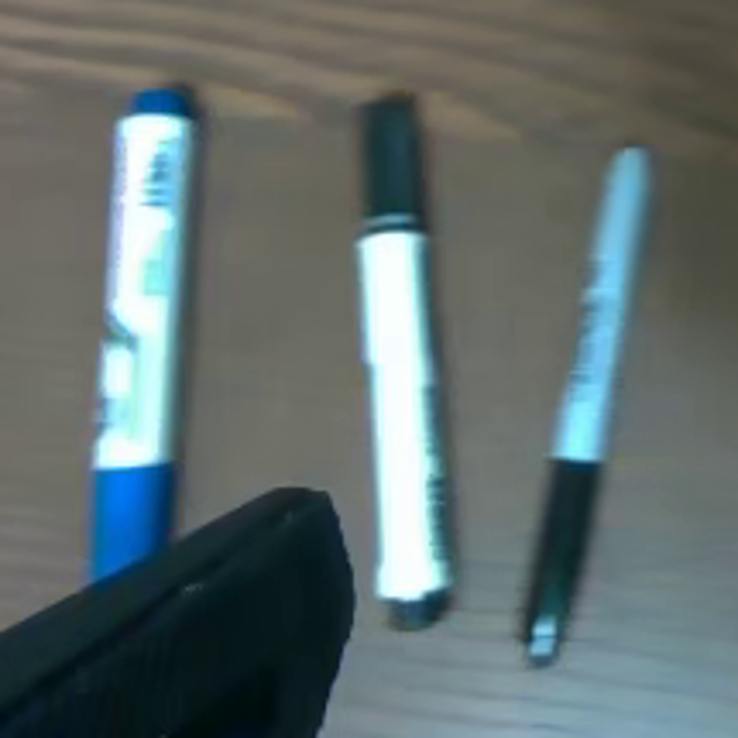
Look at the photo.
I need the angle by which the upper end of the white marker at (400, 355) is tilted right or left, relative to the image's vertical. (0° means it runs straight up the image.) Left by 4°
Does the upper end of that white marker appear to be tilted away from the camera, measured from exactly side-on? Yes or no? Yes
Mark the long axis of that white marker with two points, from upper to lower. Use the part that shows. (384, 97) and (417, 627)
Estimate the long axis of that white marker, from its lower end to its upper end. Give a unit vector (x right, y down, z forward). [-0.08, -0.98, 0.17]
